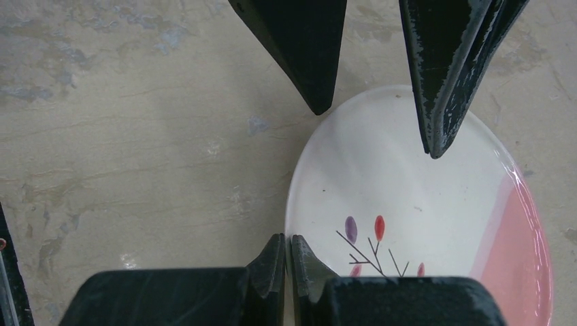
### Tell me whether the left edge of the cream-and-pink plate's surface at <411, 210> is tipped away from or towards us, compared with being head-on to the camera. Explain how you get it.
Normal (right, down, forward): x=0.31, y=-0.20, z=-0.93
Result: Towards.

